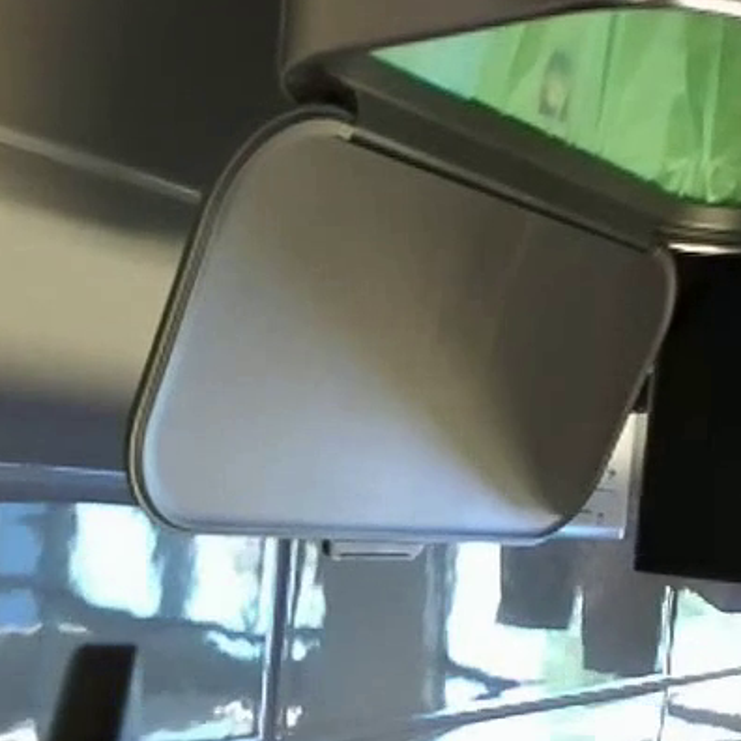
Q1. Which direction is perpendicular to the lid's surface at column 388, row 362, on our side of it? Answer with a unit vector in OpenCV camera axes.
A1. (0.71, 0.34, -0.61)

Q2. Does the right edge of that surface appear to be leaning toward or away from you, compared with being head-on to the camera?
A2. Away from me

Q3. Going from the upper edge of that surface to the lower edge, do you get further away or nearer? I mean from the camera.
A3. Further away

